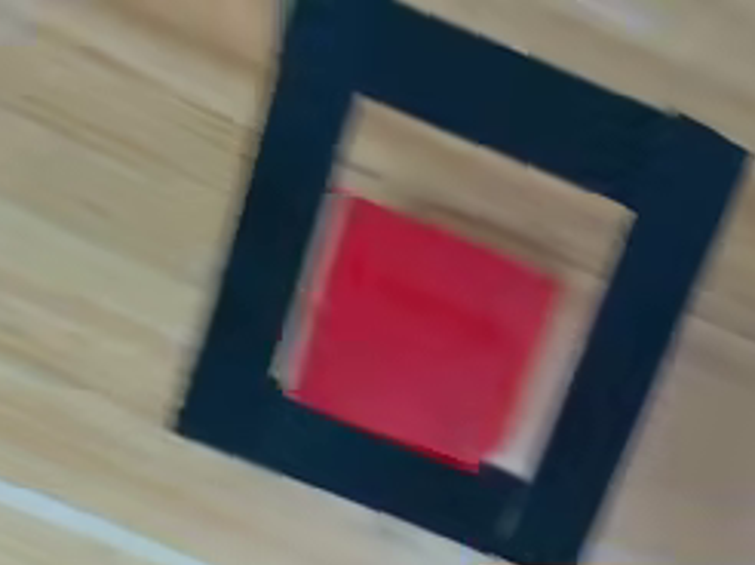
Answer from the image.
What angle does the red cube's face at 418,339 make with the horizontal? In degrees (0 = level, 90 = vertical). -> 0°
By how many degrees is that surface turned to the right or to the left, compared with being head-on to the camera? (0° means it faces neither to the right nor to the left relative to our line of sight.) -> to the left by 11°
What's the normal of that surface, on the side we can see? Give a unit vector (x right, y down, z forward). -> (-0.23, -0.04, -0.97)
